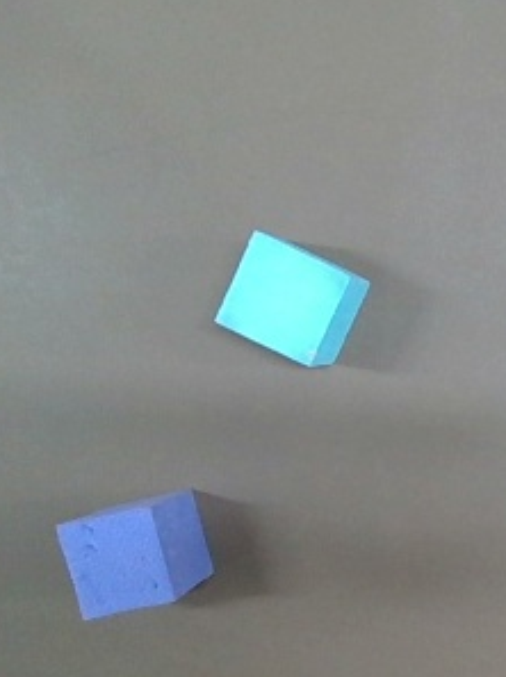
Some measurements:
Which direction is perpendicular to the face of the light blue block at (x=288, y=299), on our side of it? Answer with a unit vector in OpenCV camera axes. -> [-0.36, 0.00, -0.93]
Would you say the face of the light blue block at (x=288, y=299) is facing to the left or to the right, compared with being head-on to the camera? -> left
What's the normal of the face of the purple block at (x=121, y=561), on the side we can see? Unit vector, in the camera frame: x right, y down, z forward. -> [-0.32, 0.02, -0.95]
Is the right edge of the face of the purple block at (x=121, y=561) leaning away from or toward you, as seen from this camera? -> toward
